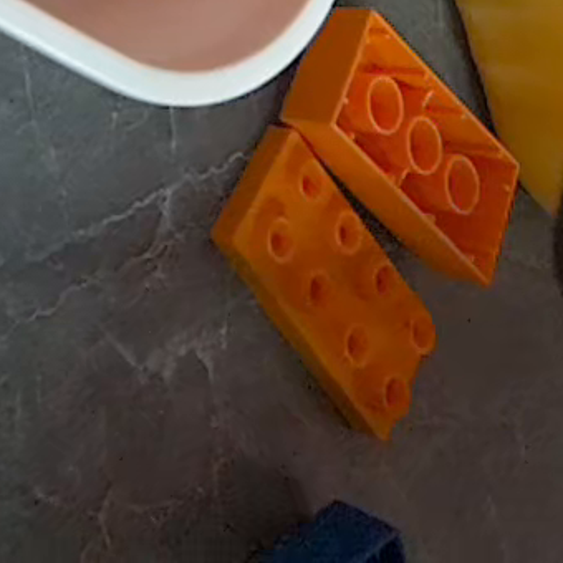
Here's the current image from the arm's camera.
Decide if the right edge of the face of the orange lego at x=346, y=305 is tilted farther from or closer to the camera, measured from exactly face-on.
farther

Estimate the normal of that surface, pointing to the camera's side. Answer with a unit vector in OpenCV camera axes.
x=0.64, y=0.16, z=-0.75

